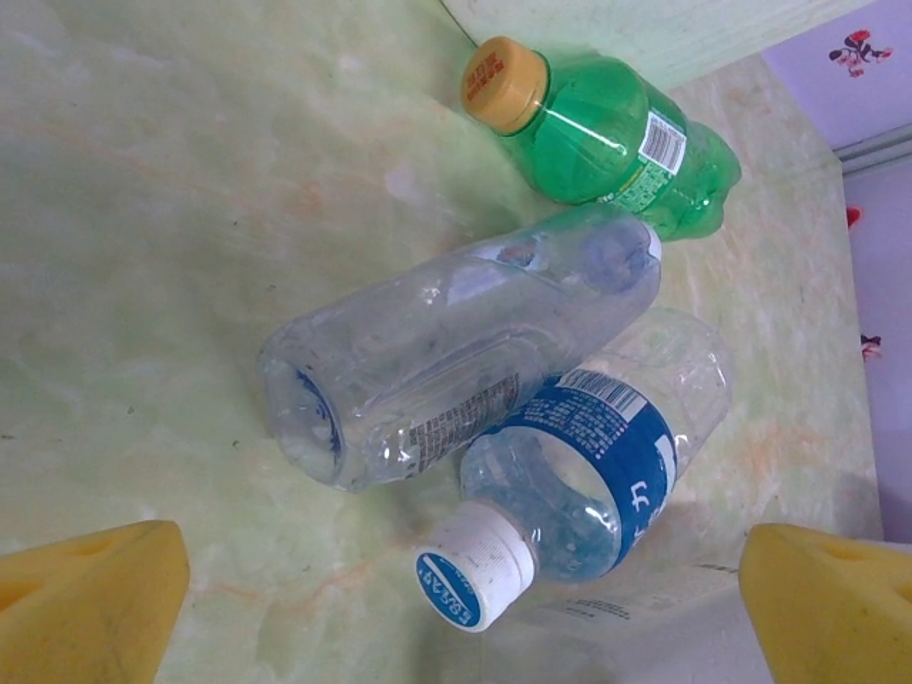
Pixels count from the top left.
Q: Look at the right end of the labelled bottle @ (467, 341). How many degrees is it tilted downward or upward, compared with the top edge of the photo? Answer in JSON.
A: {"direction": "up", "degrees": 30}
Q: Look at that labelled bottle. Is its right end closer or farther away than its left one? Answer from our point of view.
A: farther away
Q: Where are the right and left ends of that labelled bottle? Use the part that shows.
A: (655, 234) and (281, 447)
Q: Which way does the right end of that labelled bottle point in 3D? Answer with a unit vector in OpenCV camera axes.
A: [0.67, -0.38, 0.63]
